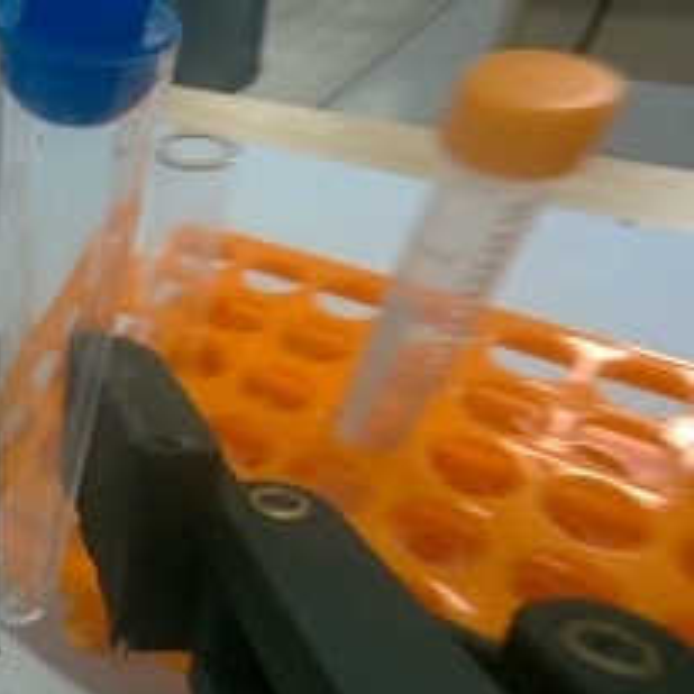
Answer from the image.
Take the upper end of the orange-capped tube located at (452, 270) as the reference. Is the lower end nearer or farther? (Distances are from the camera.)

farther

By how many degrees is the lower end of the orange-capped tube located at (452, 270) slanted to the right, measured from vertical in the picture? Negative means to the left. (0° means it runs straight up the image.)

-26

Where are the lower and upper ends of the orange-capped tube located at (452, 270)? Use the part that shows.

(363, 450) and (561, 53)

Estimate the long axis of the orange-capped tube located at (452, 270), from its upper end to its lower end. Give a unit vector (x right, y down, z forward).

x=-0.23, y=0.67, z=0.71

